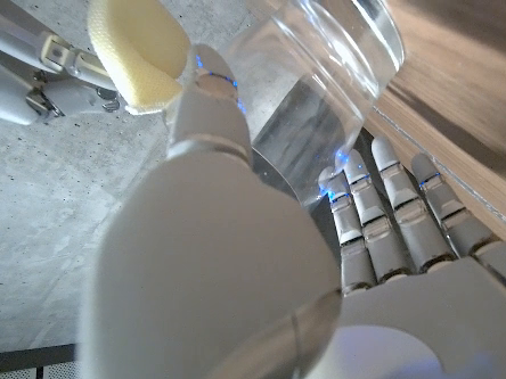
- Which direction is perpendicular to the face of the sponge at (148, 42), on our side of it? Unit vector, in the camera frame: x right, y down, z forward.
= (0.73, 0.00, -0.68)
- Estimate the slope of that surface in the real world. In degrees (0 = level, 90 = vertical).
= 48°
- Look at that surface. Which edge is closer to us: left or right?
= The left edge
